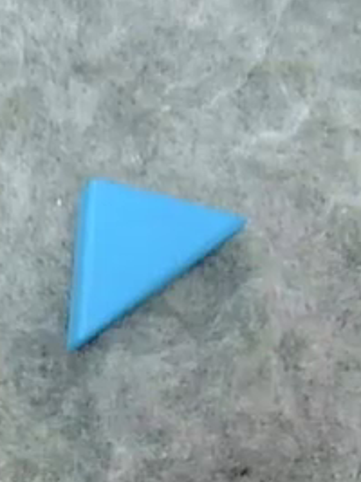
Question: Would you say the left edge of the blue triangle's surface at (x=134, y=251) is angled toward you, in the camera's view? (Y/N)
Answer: Y

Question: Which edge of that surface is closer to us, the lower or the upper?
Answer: lower

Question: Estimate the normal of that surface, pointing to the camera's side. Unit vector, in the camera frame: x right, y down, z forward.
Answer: (0.39, -0.36, -0.85)

